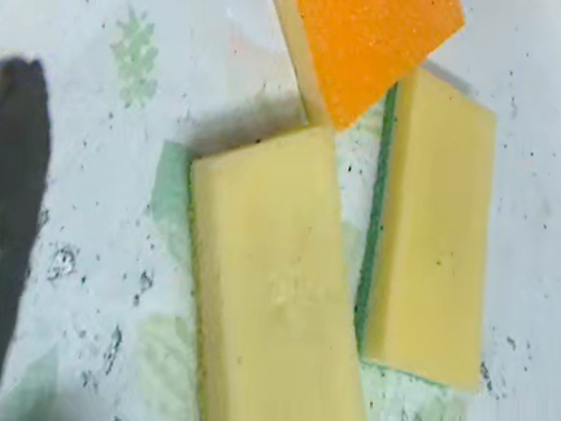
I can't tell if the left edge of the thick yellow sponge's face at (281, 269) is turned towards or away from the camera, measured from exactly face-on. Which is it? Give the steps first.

Normal (right, down, forward): (0.65, 0.01, -0.76)
Result: Towards.

